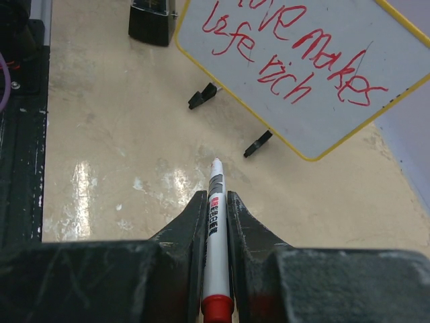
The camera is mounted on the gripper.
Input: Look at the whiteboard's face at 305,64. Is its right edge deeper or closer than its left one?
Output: Closer
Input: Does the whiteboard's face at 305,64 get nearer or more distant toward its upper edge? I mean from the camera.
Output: Nearer
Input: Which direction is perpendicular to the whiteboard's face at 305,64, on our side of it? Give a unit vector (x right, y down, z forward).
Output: x=-0.50, y=0.55, z=-0.67
